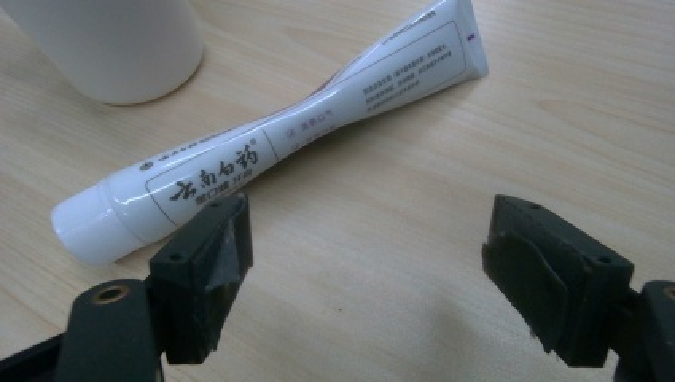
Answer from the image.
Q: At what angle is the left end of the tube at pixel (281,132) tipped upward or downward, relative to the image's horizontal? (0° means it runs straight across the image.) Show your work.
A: Ends: left (68,250); right (479,25)
Result: Down by 29 deg
